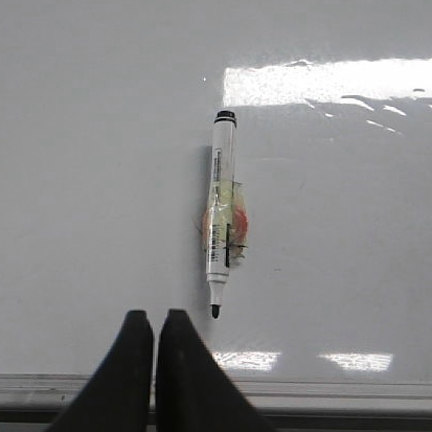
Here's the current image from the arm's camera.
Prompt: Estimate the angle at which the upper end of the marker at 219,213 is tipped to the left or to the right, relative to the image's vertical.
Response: 3° to the right

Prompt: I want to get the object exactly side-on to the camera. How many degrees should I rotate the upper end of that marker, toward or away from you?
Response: Turn it 27° toward me

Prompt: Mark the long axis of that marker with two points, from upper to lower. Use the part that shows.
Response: 225,111 and 213,317

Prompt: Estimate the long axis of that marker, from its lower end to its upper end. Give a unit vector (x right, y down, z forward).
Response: x=0.06, y=-0.90, z=0.44

